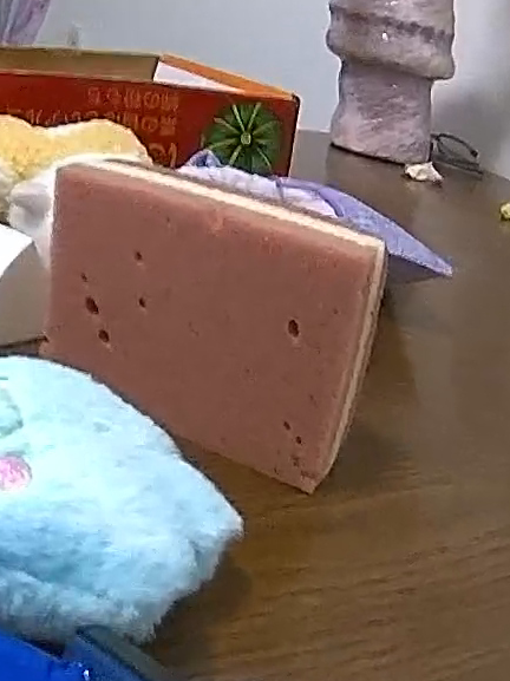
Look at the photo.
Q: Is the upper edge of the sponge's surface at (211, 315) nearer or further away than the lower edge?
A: Nearer
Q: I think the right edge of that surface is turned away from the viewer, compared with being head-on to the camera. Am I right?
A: No
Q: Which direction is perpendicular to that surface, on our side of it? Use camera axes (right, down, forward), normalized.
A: x=-0.37, y=0.24, z=-0.90
